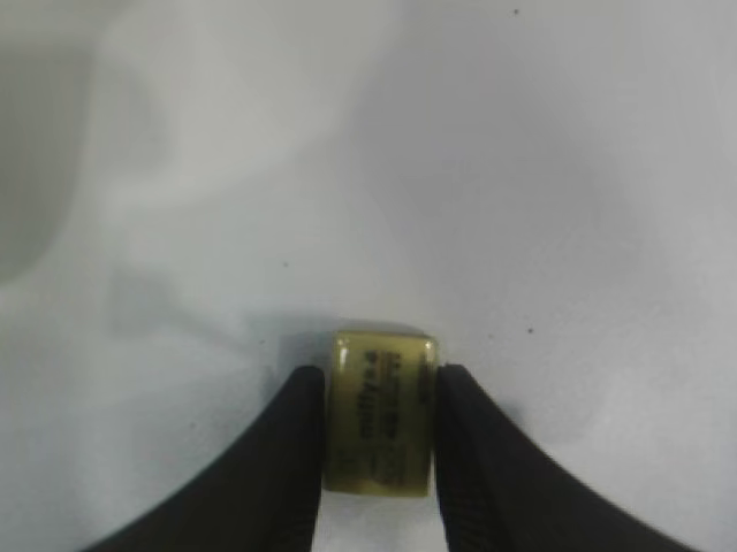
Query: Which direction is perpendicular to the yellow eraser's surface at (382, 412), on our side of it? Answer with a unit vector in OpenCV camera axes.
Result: (-0.05, -0.01, -1.00)
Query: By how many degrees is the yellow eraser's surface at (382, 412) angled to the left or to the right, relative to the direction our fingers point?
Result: 3° to the left.
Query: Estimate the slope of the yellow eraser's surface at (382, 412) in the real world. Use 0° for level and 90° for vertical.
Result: 3°.
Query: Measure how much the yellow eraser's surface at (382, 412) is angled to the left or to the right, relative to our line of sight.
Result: 1° to the left.
